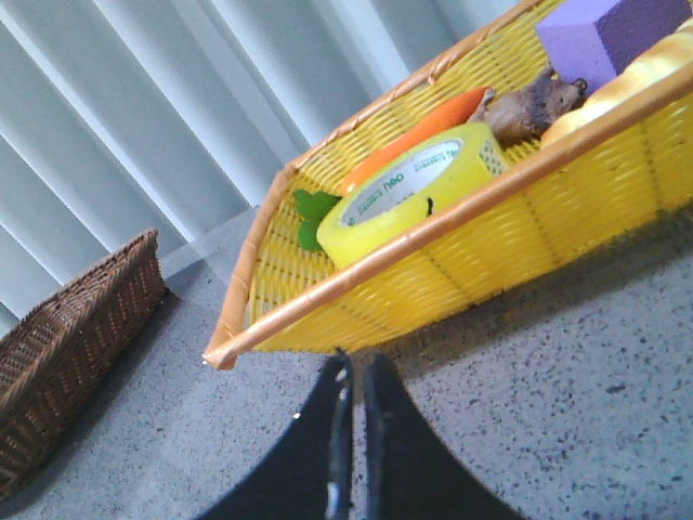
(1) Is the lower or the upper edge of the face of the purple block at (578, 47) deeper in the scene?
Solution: the lower edge
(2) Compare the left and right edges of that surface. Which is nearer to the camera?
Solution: the right edge
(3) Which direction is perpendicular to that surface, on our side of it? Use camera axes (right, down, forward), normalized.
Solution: [-0.80, 0.60, -0.02]
